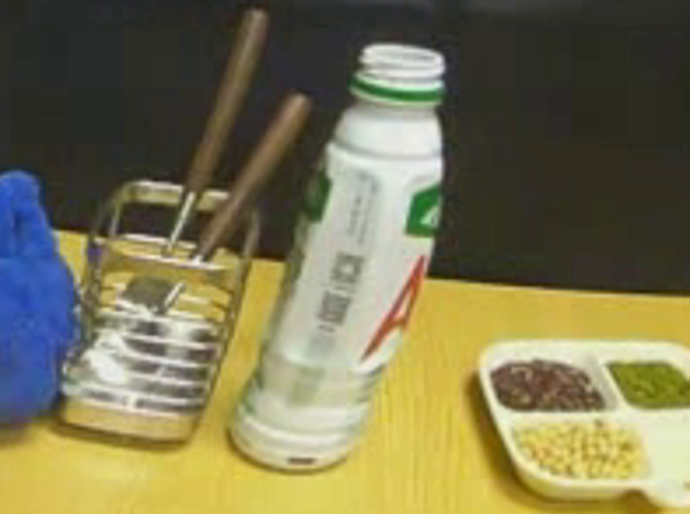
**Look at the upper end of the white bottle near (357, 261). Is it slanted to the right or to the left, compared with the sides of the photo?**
to the right

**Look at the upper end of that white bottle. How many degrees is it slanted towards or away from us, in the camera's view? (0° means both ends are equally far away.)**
19° towards us

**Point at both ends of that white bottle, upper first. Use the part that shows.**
(411, 47) and (277, 468)

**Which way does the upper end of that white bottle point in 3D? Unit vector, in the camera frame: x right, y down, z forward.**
[0.24, -0.92, -0.32]

